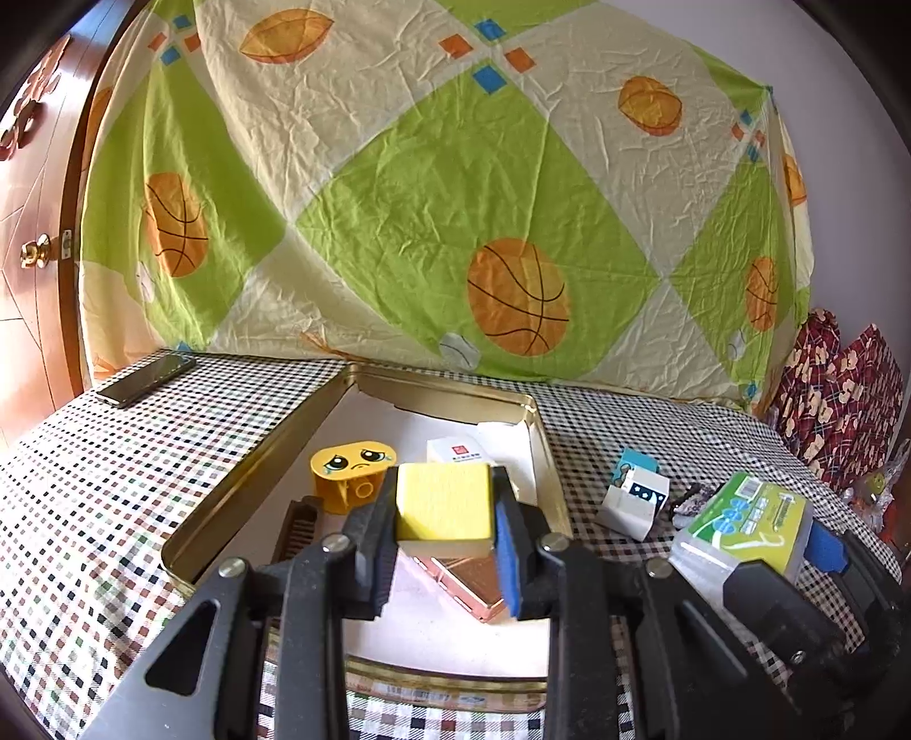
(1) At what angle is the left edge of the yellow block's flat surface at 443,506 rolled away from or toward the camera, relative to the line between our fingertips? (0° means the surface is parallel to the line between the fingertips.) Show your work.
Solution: Normal (right, down, forward): x=-0.02, y=-0.67, z=-0.75
Line between the fingertips: x=1.00, y=0.01, z=0.04
Result: Away by 3°.
